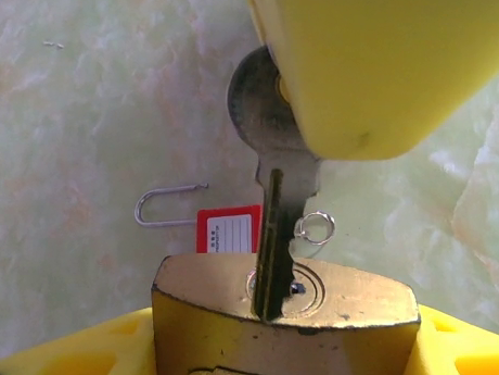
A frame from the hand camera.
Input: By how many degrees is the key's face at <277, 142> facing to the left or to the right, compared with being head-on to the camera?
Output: 3° to the left.
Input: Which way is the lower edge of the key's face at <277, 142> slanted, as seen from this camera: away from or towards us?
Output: Away from us.
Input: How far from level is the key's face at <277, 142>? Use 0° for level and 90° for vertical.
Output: 34°.
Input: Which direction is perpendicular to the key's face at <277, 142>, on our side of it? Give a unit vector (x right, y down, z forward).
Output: x=-0.10, y=0.30, z=-0.95
